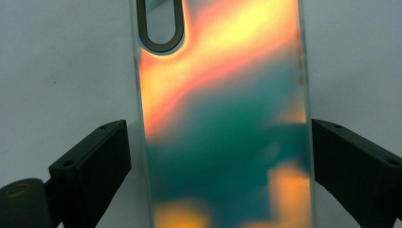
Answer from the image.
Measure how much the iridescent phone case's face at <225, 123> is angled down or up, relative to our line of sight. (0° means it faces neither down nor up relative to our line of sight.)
5° down
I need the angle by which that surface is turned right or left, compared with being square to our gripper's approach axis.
1° left
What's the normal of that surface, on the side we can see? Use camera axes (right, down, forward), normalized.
x=-0.01, y=0.04, z=-1.00
